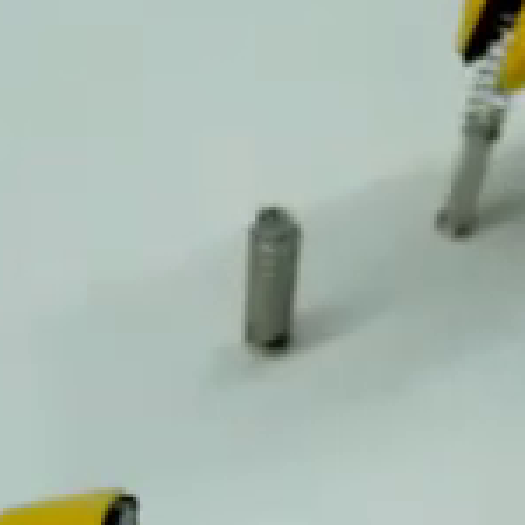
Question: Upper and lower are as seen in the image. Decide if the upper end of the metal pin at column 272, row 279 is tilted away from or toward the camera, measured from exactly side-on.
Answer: Toward the camera.

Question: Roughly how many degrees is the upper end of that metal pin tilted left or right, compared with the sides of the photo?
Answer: 4 deg right.

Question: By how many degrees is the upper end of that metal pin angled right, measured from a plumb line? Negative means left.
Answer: 0

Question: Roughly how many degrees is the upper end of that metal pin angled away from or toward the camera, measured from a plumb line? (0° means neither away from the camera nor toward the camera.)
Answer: 1 deg away from the camera.

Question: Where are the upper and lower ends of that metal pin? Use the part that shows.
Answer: column 277, row 207 and column 268, row 351

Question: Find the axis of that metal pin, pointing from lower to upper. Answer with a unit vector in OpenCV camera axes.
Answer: [0.04, -0.69, -0.72]

